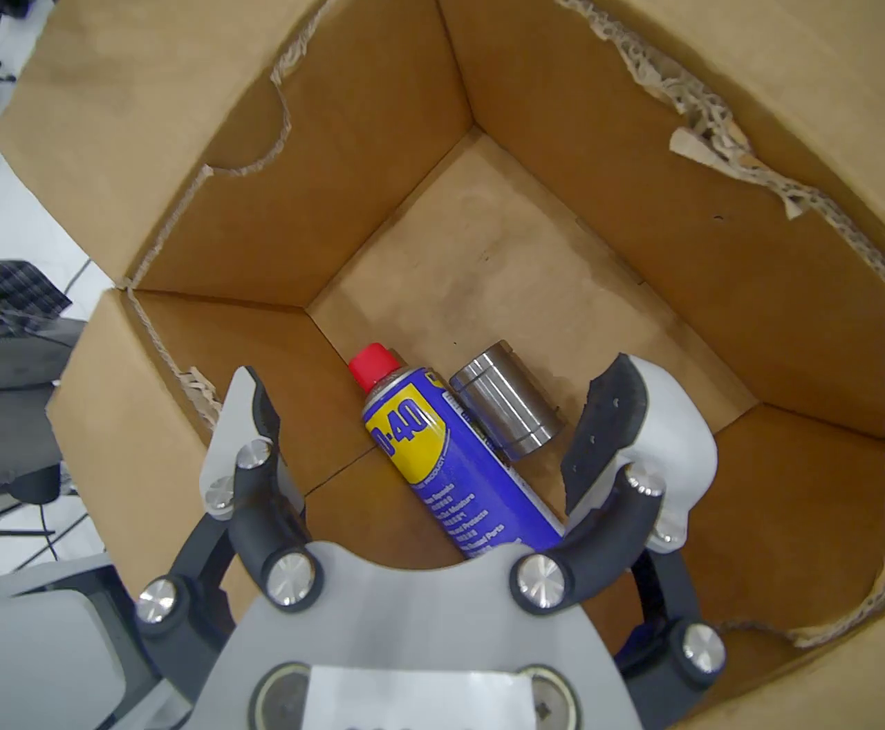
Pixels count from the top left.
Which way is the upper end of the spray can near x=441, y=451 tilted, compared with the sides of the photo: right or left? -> left
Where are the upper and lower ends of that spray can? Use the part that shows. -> x=361, y=351 and x=534, y=567
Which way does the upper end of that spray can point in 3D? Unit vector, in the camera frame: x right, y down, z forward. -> x=-0.64, y=-0.75, z=0.16
